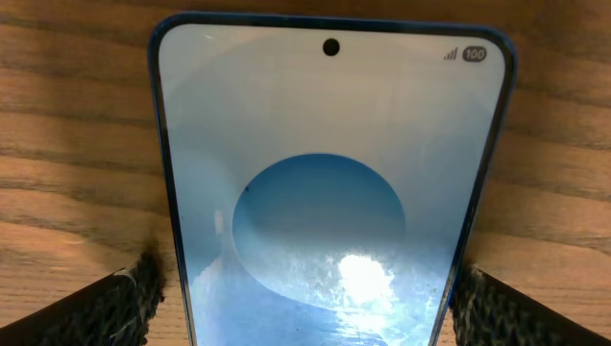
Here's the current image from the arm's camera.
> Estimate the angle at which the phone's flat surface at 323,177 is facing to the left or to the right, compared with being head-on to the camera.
to the right by 3 degrees
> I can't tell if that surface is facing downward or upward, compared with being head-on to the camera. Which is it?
downward
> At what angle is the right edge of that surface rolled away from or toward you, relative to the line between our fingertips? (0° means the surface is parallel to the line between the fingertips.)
0 degrees
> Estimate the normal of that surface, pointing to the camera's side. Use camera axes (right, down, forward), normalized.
x=0.00, y=0.37, z=-0.93
